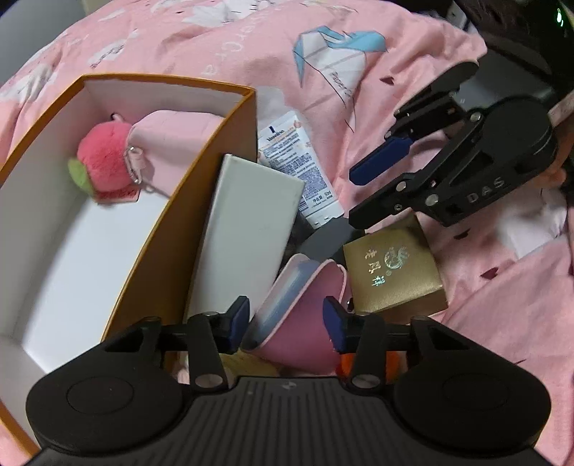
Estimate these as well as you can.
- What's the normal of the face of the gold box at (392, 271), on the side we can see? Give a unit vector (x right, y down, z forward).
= (-0.54, -0.45, -0.71)
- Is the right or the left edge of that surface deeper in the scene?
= Left
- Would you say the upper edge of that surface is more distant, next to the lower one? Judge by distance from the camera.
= Yes
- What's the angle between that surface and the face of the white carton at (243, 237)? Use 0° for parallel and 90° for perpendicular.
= 71 degrees
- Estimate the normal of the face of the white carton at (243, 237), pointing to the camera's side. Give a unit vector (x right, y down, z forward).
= (0.41, 0.19, -0.89)
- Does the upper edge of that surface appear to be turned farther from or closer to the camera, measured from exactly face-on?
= Closer
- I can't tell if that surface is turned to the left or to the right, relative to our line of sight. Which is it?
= Right
